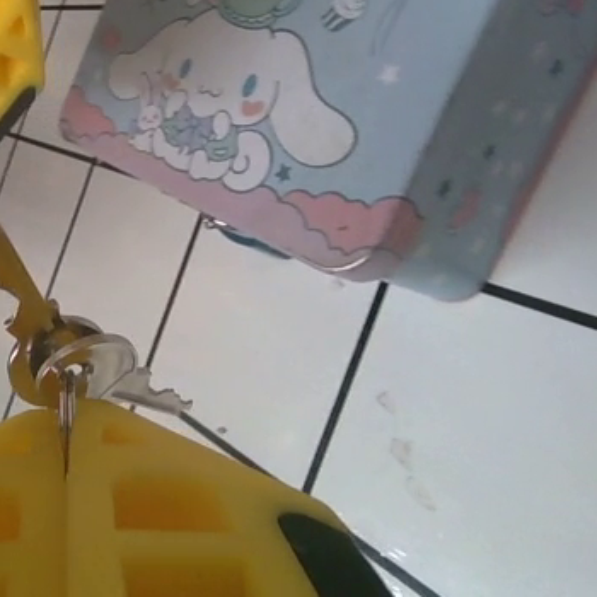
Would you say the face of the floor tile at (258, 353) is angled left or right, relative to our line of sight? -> left
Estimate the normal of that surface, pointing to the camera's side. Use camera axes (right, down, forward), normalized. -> (-0.55, -0.14, -0.82)
